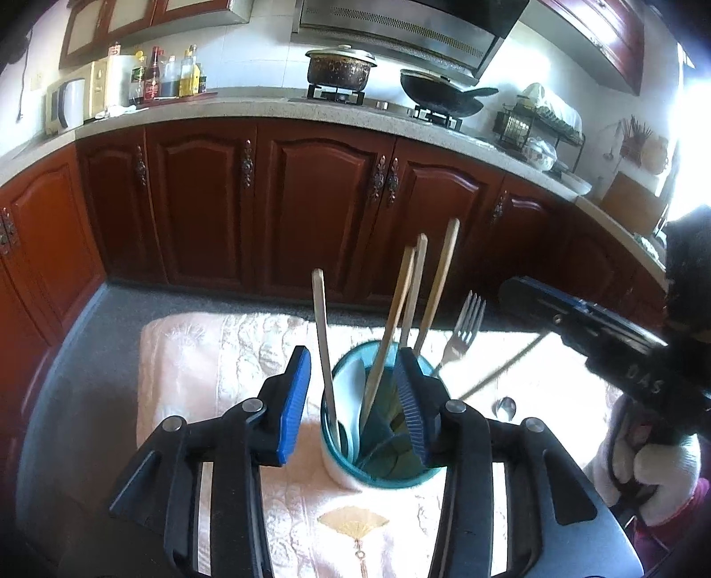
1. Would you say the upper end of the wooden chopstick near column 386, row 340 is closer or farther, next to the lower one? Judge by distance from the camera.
Closer.
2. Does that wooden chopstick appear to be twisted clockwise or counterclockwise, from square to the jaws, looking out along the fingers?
Clockwise.
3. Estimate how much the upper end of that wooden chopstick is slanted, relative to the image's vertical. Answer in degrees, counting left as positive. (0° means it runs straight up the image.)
-17
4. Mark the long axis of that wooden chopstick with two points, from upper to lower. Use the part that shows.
column 412, row 247 and column 357, row 431
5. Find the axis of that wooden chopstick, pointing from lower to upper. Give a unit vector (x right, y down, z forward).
[0.23, -0.95, -0.21]
